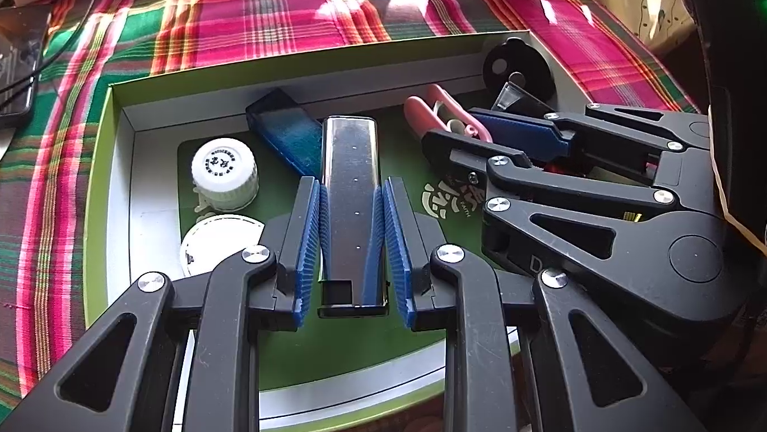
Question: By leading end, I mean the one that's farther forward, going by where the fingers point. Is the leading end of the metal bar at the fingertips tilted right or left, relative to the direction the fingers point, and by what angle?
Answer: Left by 1 degree

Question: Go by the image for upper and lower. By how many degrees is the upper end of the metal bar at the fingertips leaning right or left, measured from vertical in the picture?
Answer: Left by 2 degrees

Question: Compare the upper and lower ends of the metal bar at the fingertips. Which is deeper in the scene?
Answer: Upper

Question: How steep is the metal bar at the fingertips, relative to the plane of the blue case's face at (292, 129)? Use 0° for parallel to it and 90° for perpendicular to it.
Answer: 7 degrees

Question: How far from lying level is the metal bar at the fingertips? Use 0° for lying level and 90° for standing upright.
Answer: 4 degrees

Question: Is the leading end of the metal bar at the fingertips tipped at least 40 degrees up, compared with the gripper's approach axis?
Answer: No

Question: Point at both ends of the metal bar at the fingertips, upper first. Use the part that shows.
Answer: (347, 115) and (353, 316)

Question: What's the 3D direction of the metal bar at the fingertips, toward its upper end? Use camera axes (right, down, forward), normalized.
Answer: [-0.08, -0.88, 0.46]

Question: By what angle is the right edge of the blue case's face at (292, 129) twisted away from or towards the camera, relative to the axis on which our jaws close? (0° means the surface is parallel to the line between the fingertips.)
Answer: Away by 4 degrees

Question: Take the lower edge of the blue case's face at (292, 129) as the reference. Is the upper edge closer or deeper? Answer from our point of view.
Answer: Deeper

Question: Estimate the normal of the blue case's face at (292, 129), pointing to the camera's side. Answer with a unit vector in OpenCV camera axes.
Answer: [0.17, -0.37, -0.91]

